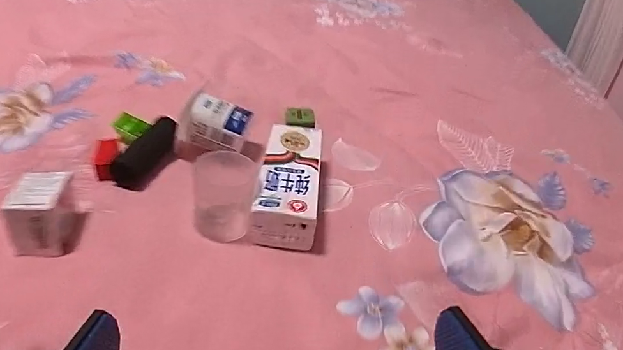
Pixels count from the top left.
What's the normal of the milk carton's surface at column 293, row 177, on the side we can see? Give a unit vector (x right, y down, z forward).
x=0.12, y=-0.77, z=-0.62

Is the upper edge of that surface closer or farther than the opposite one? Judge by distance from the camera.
farther

